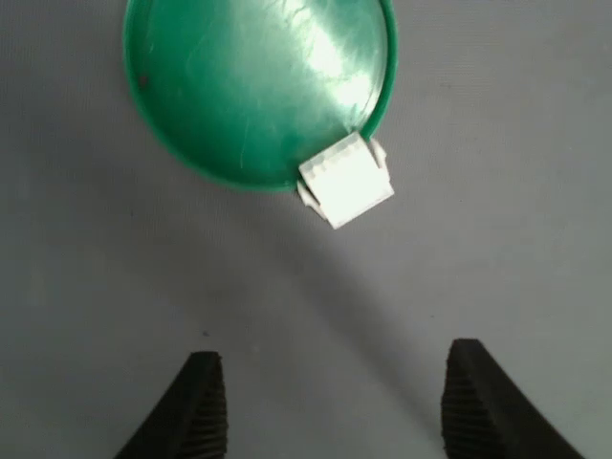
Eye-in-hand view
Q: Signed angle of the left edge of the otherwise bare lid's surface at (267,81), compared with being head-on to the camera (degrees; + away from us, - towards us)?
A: -2
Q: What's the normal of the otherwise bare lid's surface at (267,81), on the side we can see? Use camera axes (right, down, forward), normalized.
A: [0.10, 0.22, -0.97]
